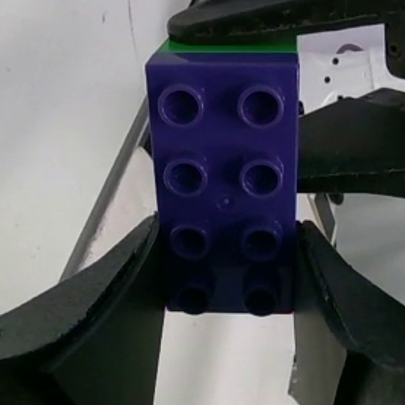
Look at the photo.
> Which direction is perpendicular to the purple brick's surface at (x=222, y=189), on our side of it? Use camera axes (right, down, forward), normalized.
x=-0.10, y=0.44, z=-0.89
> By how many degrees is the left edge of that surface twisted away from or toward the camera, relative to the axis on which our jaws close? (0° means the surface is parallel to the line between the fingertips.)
1 degree away.
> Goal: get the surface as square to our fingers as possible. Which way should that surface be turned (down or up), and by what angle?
Turn it 29 degrees down.
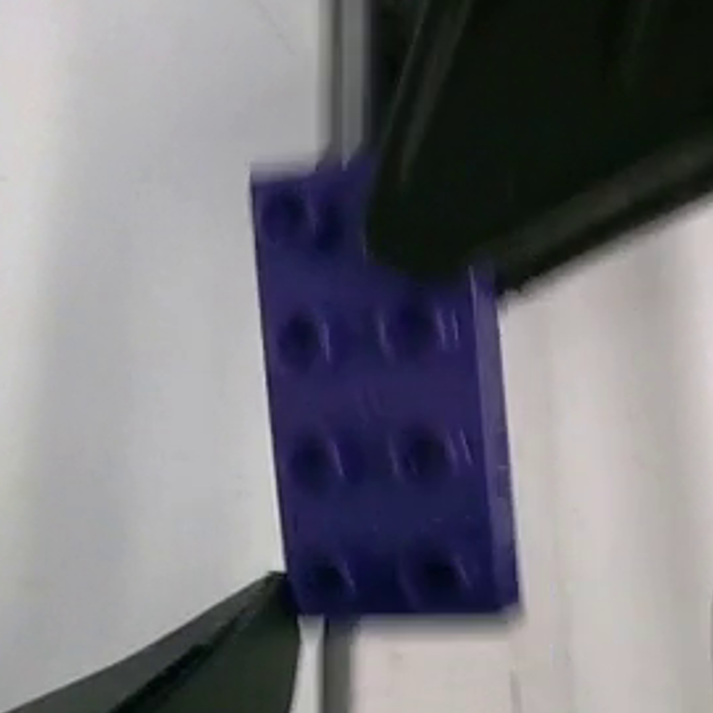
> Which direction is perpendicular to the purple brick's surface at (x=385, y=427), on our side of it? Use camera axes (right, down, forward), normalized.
x=-0.38, y=-0.08, z=-0.92
